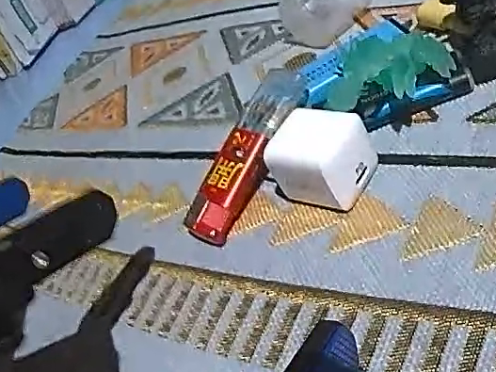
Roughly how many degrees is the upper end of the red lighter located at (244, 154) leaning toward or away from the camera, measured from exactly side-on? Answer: 20° away
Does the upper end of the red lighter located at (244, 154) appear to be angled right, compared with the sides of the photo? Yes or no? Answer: yes
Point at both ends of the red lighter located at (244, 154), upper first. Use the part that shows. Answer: (289, 70) and (203, 241)
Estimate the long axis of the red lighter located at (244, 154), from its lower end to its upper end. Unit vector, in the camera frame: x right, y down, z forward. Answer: x=0.43, y=-0.85, z=0.30
